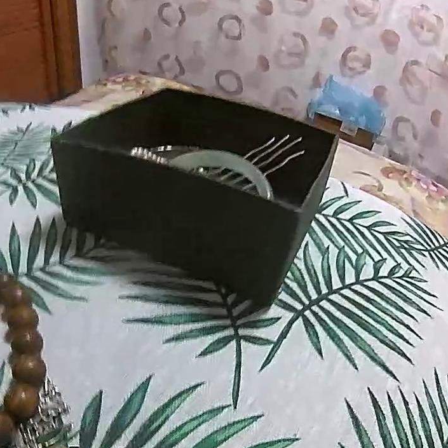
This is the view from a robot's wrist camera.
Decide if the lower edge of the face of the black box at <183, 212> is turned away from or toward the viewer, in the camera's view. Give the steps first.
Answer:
Normal (right, down, forward): x=-0.39, y=0.48, z=-0.79
Result: away
